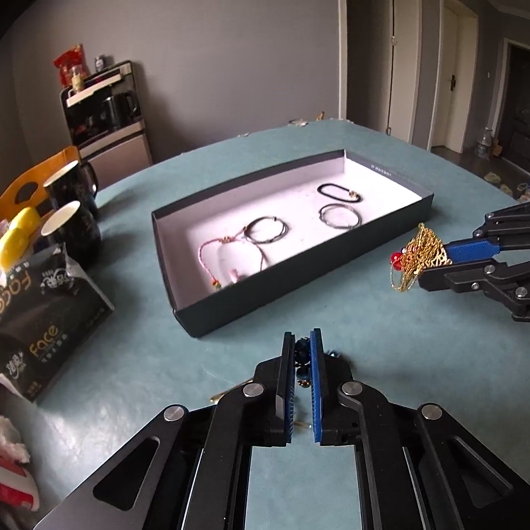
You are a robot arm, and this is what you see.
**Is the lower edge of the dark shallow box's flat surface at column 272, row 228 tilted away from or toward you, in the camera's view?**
Toward

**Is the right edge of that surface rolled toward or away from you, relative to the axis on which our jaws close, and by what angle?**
2 degrees toward

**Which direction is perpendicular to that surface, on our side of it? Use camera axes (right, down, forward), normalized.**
(-0.14, -0.70, -0.70)

